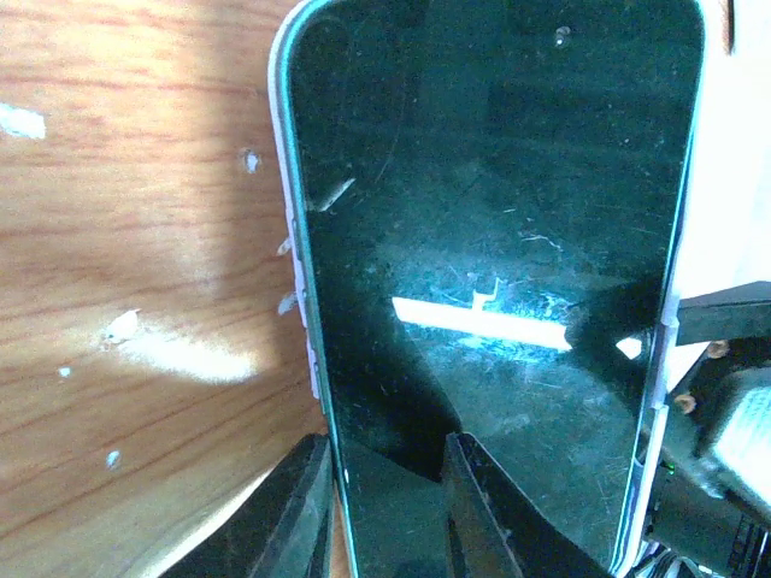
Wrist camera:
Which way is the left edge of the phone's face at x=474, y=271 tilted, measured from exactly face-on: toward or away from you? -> toward
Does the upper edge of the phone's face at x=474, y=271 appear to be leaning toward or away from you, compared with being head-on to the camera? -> toward
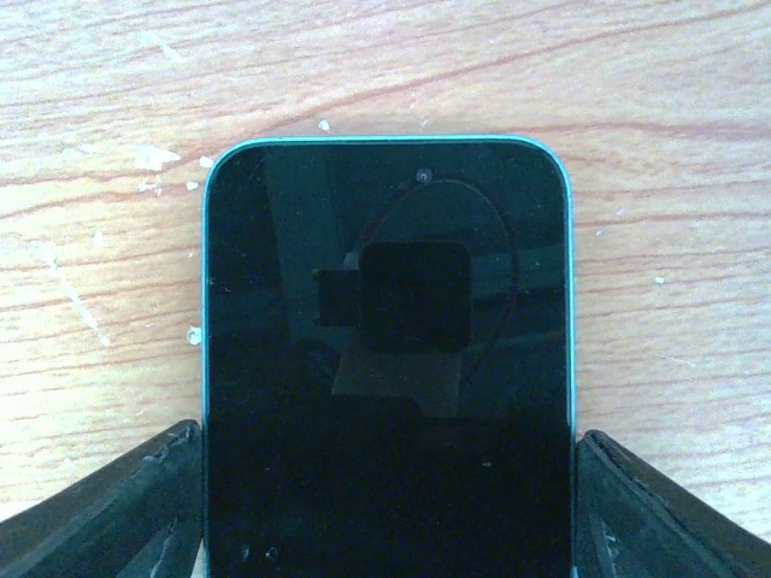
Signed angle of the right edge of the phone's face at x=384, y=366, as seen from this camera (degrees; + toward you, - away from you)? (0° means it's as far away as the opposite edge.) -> 0
